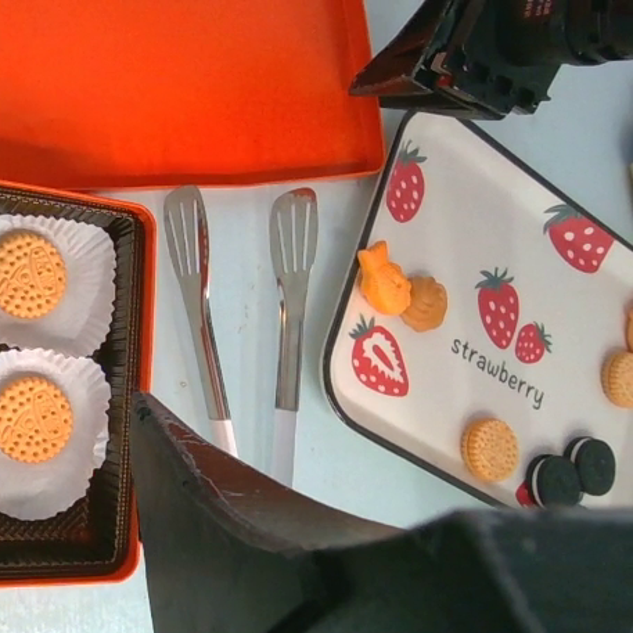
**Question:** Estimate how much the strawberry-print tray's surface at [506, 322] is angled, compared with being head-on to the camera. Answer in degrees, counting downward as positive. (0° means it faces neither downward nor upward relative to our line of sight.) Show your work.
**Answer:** Normal (right, down, forward): (0.68, -0.08, -0.73)
Result: -8

